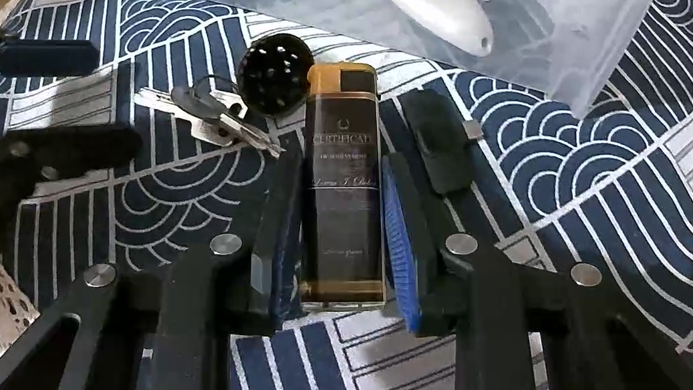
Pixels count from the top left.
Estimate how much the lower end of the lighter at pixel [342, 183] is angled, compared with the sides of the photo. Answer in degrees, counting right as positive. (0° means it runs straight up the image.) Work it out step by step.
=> Ends: lower [344, 303]; upper [340, 62]
Result: 1
